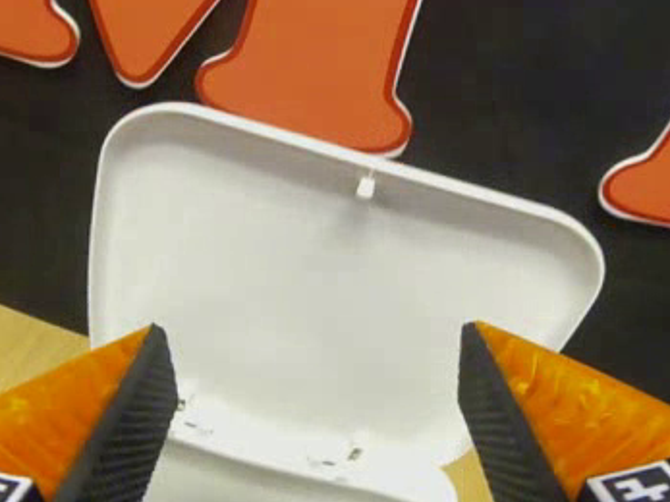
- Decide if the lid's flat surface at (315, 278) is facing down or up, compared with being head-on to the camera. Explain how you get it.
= Normal (right, down, forward): x=-0.17, y=0.56, z=-0.81
Result: Down.
